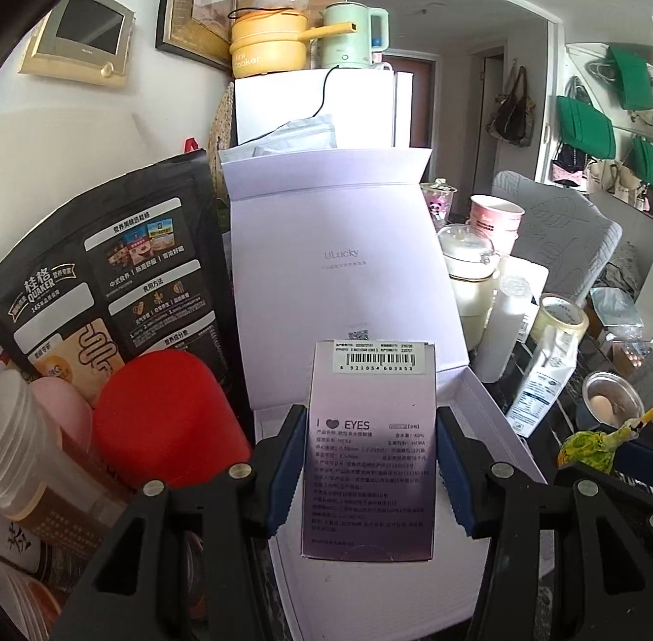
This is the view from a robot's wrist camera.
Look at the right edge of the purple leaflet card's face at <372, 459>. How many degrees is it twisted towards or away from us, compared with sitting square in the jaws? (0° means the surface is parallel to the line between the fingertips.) 0 degrees
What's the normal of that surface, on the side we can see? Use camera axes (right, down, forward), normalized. x=-0.11, y=-0.43, z=-0.89
